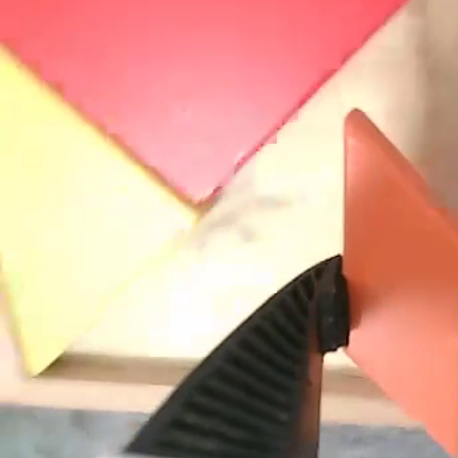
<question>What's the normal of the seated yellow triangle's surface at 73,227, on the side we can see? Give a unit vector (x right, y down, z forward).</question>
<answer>x=-0.32, y=0.45, z=-0.83</answer>
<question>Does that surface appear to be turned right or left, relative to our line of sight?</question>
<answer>Left.</answer>
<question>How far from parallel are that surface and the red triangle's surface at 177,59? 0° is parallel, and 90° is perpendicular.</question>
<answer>1°.</answer>
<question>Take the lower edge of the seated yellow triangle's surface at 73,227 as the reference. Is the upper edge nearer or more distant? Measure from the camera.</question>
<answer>Nearer.</answer>
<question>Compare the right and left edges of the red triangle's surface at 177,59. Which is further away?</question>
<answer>Left.</answer>
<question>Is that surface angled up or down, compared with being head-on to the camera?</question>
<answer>Down.</answer>
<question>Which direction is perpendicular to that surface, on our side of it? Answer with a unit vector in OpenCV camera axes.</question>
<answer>x=-0.31, y=0.46, z=-0.83</answer>
